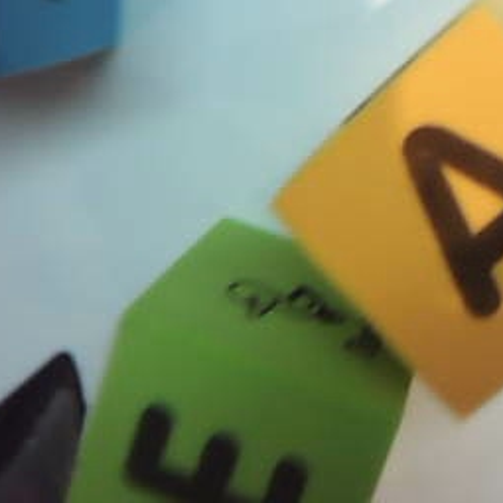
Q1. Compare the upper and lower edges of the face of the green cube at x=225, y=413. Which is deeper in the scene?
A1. Lower

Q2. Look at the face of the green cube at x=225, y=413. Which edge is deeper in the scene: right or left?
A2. Left

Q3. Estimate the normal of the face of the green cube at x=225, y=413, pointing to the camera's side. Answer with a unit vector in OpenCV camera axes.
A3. x=-0.32, y=0.30, z=-0.90

